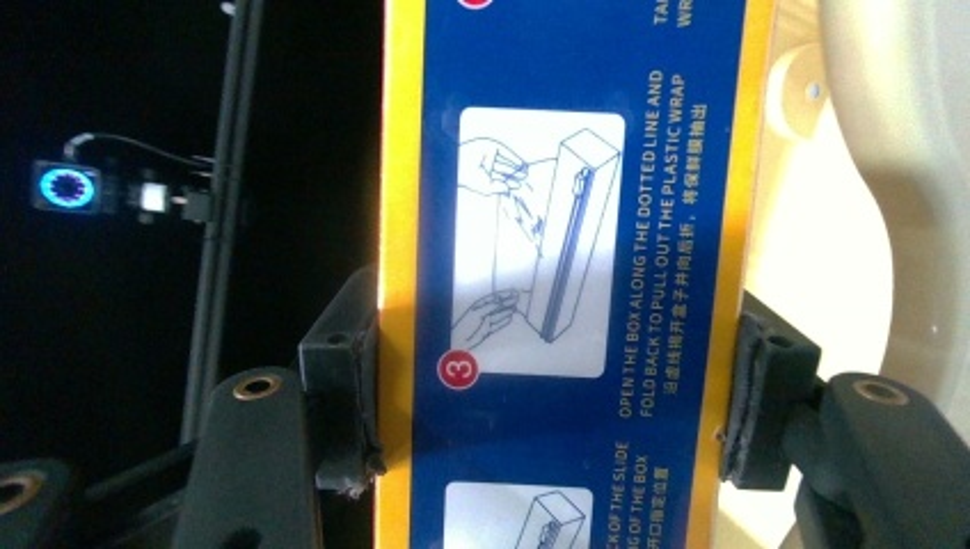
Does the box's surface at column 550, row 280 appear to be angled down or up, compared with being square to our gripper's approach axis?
up

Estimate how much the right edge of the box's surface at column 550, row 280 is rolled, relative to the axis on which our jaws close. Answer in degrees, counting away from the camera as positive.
-2

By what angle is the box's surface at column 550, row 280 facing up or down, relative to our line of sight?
9 degrees down

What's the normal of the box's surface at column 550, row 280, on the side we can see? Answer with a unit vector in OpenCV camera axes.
x=-0.02, y=0.15, z=-0.99

